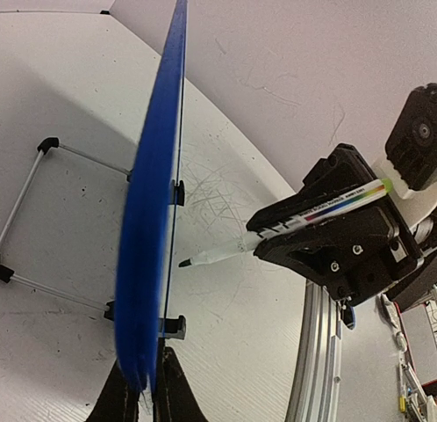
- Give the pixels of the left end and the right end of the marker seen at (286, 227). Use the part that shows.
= (179, 266) and (391, 182)
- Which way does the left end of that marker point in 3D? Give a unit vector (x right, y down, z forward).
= x=-0.94, y=0.33, z=-0.09
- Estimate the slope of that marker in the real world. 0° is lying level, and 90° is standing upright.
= 50 degrees
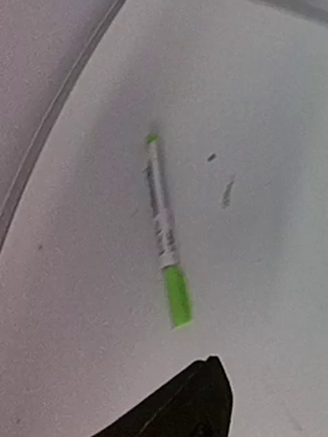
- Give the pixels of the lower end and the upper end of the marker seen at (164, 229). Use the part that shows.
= (184, 325) and (150, 133)
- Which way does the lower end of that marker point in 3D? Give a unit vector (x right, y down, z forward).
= x=0.16, y=0.94, z=-0.30
